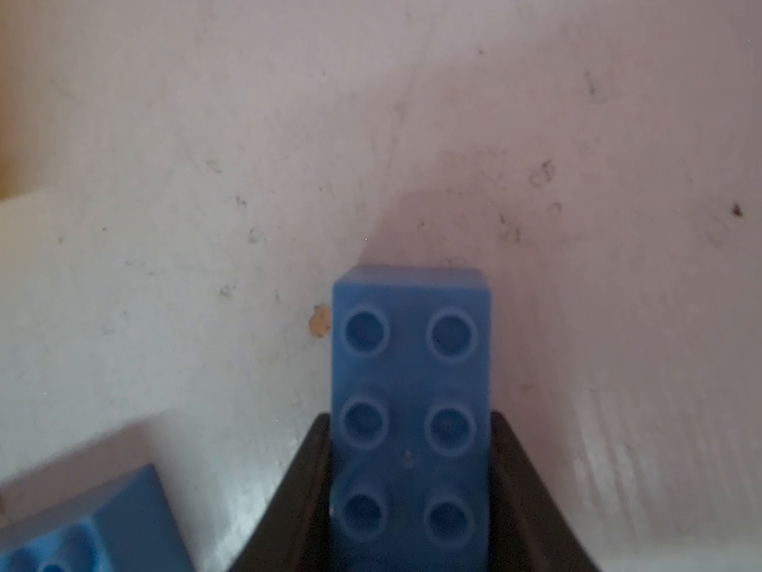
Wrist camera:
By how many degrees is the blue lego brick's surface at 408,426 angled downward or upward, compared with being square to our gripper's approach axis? Up by 31°.
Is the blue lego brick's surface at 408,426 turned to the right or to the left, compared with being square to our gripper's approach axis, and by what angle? Left by 5°.
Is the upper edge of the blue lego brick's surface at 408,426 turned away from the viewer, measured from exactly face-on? No.
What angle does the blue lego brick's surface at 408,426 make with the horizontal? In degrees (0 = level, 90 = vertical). 7°.
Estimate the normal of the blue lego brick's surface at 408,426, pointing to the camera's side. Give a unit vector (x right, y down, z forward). [-0.11, 0.12, -0.99]
